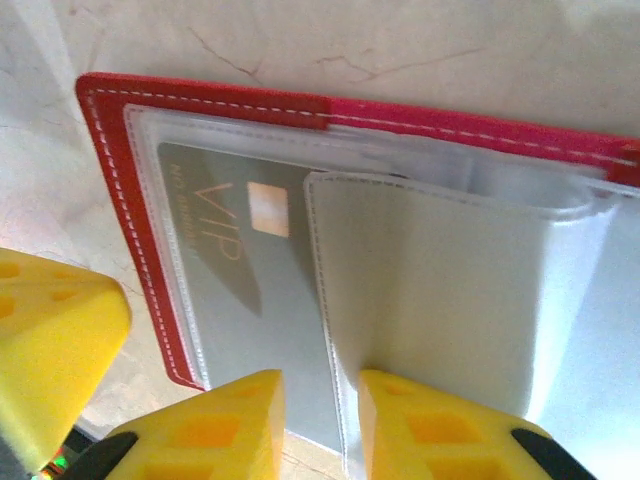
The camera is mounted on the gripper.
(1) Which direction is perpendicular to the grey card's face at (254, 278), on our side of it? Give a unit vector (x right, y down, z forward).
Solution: [-0.43, 0.48, -0.77]
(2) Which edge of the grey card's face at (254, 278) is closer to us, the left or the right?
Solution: right
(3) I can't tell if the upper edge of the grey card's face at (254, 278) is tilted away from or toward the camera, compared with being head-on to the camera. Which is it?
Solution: toward
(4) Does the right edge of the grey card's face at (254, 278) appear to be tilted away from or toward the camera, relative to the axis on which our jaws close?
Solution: toward
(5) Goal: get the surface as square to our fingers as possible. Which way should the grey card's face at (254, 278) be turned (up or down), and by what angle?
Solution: turn it 6° up
